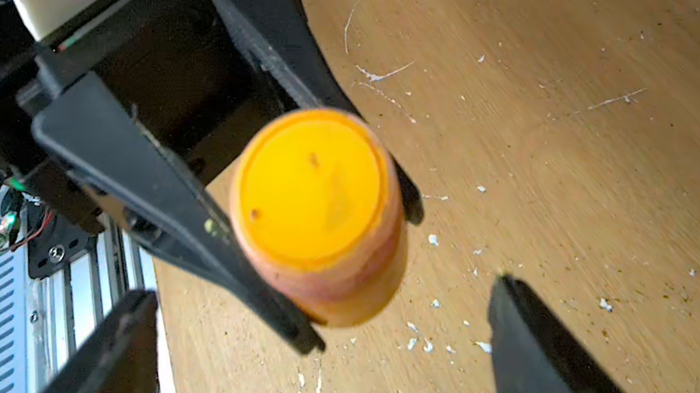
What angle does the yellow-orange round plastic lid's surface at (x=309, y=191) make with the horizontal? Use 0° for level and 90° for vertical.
8 deg
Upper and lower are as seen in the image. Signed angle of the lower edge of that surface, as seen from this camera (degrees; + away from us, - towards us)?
-13
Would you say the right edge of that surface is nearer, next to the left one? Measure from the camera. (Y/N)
Y
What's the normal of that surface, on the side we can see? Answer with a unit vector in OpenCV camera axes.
[-0.19, -0.21, -0.96]
